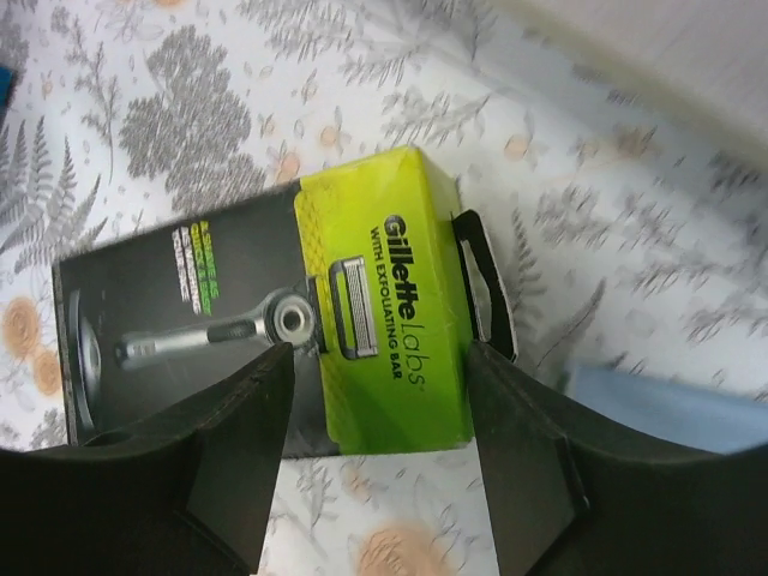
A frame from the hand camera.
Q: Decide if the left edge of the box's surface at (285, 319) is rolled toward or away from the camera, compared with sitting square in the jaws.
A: Away
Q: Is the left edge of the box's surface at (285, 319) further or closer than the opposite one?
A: Further
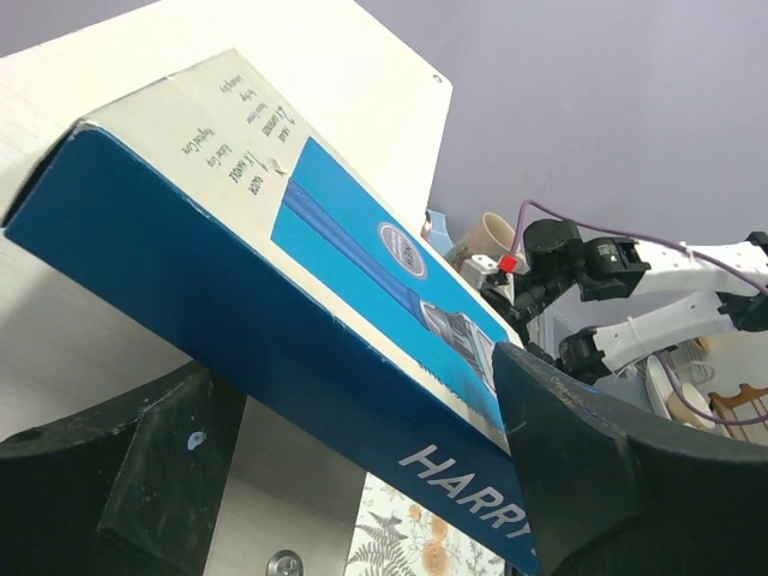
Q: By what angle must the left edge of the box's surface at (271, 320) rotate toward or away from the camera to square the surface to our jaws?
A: Turn it away from the camera by 4 degrees
